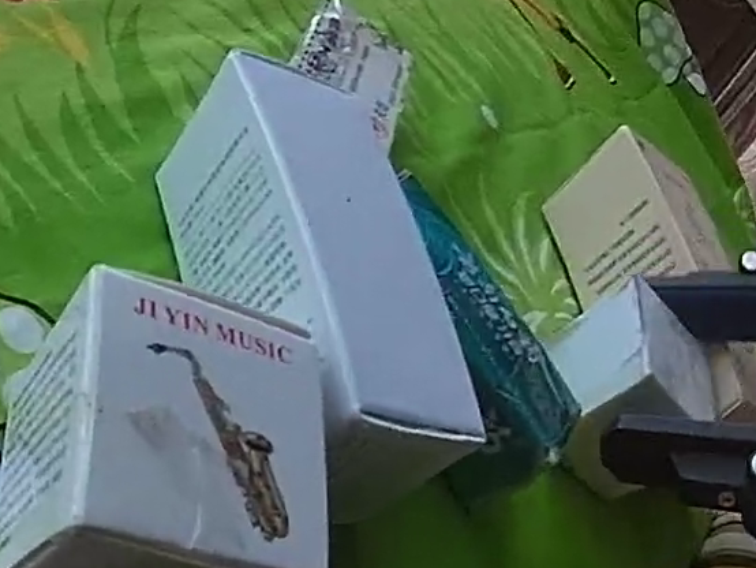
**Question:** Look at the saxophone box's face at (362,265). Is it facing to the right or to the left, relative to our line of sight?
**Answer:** right

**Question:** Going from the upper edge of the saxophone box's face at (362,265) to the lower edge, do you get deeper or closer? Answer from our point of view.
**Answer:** closer

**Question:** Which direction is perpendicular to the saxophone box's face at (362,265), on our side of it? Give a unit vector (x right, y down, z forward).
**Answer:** [0.62, -0.55, -0.56]

